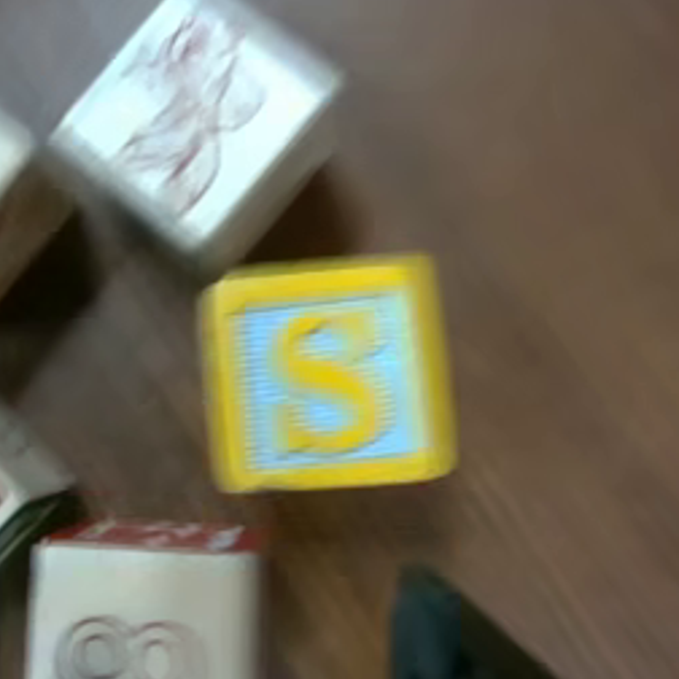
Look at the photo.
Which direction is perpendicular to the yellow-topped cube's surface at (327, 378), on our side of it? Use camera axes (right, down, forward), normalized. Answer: [0.06, -0.07, -1.00]
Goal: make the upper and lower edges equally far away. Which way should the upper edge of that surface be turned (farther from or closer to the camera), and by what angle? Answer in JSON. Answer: {"turn": "closer", "degrees": 2}
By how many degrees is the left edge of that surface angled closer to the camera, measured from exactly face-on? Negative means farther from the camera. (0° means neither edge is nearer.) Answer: 3
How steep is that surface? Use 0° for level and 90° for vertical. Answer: 1°.
